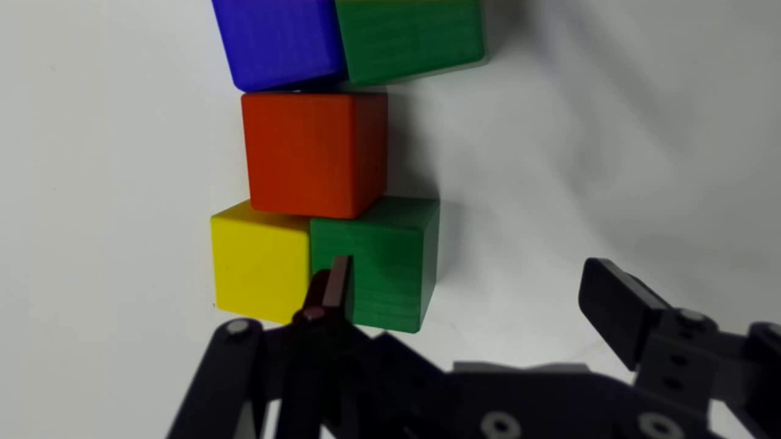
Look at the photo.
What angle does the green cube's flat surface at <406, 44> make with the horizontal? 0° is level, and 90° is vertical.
0°
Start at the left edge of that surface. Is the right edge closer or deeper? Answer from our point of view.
Closer
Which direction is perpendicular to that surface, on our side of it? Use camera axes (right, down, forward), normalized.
x=-0.24, y=0.30, z=-0.92
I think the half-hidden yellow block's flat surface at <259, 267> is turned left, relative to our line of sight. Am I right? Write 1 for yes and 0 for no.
1
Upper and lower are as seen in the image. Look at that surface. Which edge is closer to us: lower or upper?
Upper
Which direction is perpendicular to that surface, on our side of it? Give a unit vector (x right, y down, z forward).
x=-0.25, y=0.30, z=-0.92
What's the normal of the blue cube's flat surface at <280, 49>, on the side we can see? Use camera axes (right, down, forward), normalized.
x=-0.24, y=0.33, z=-0.91
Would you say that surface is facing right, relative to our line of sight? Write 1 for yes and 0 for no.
0
